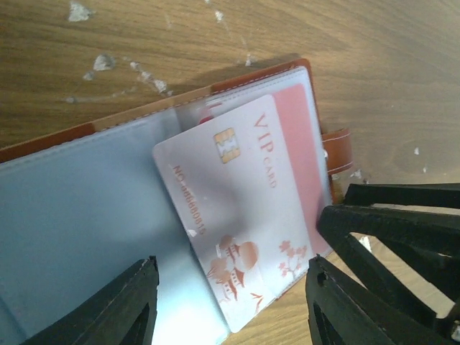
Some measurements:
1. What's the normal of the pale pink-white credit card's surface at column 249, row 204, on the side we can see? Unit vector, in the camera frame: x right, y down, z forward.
(0.56, 0.12, -0.82)
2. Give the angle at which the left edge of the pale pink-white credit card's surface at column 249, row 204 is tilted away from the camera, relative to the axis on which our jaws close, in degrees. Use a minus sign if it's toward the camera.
-34
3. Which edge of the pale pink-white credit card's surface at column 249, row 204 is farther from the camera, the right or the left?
right
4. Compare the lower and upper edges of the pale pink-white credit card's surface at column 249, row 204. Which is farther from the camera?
lower
